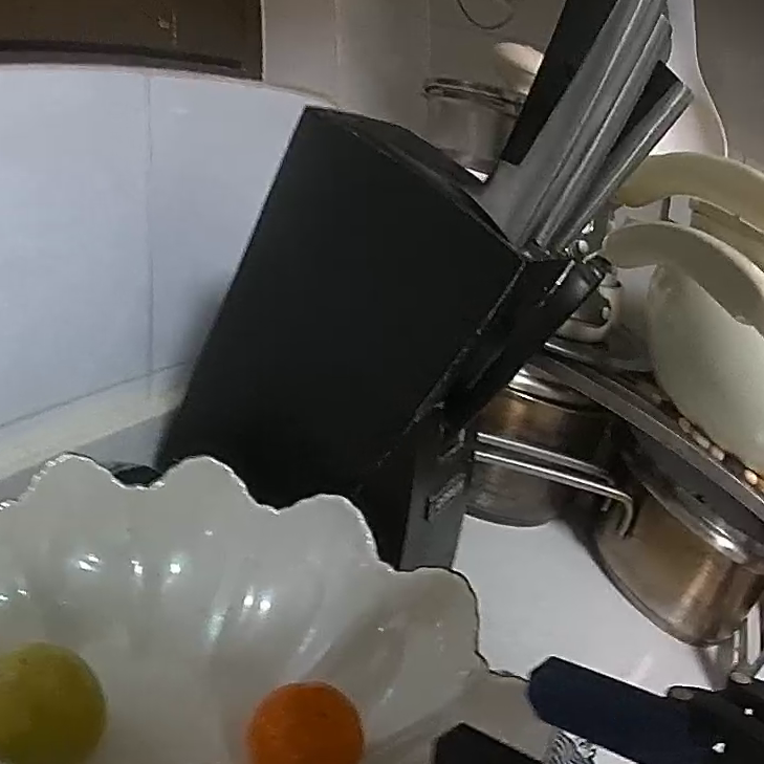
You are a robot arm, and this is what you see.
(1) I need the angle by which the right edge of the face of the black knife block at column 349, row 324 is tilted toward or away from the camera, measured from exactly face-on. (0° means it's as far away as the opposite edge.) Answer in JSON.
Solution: {"direction": "toward", "degrees": 31}
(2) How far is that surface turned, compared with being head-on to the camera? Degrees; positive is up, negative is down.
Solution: -8
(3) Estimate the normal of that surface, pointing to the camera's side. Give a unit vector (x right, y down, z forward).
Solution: [-0.48, 0.17, -0.86]
